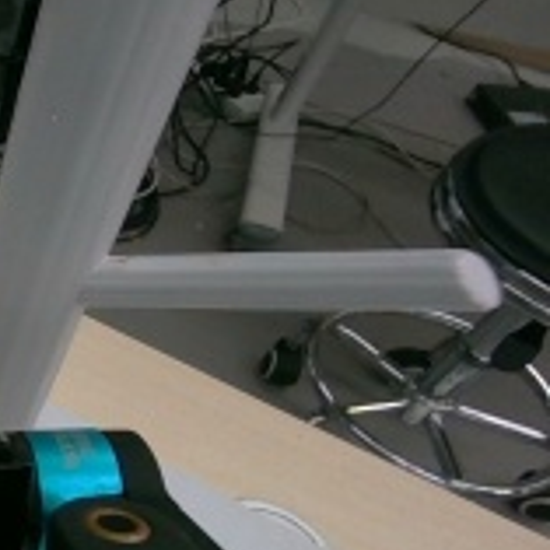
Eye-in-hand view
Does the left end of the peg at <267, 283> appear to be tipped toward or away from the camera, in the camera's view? away
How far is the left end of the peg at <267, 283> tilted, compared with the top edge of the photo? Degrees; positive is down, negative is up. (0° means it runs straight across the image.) 1
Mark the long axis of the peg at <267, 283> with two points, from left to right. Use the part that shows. <82, 287> and <503, 279>
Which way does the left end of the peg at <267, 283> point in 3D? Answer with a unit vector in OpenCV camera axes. x=-0.94, y=0.00, z=0.34
